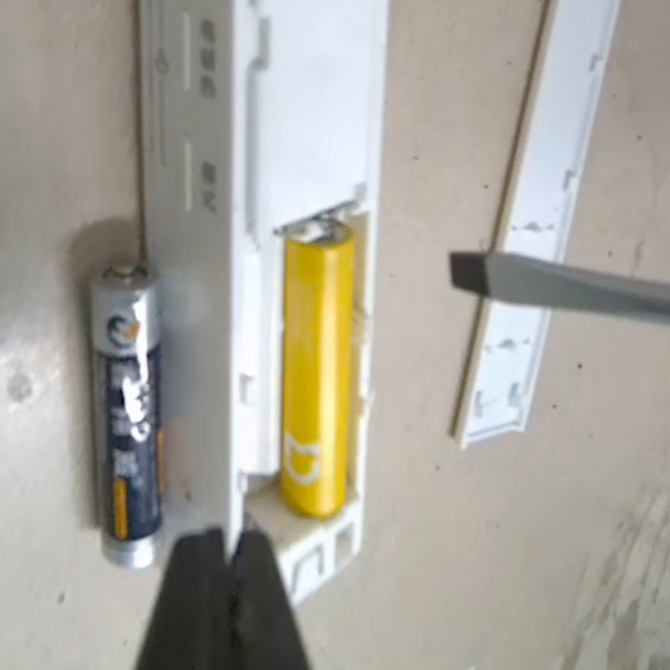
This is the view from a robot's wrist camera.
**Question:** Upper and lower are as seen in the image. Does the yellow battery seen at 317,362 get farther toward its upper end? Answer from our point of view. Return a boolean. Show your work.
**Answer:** Ends: upper 323,220; lower 311,517
Axis, lower to upper (right, down, forward): [0.05, -0.88, -0.48]
Result: False

